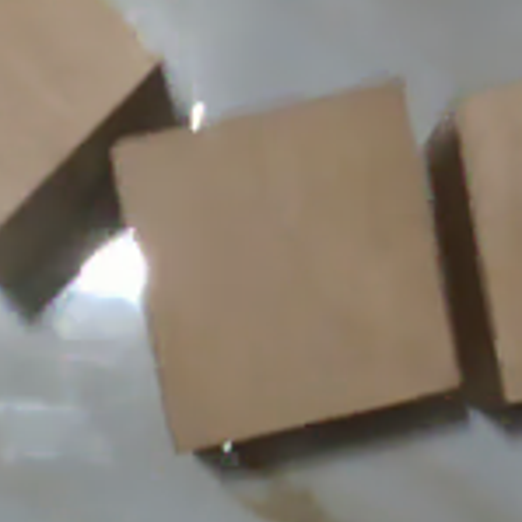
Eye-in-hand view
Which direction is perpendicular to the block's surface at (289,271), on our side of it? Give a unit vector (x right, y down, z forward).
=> x=0.02, y=-0.08, z=-1.00
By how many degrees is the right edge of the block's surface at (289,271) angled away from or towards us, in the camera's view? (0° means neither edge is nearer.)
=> Away by 2 deg
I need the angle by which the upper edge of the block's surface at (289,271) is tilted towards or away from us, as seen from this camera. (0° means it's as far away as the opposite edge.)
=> Away by 4 deg
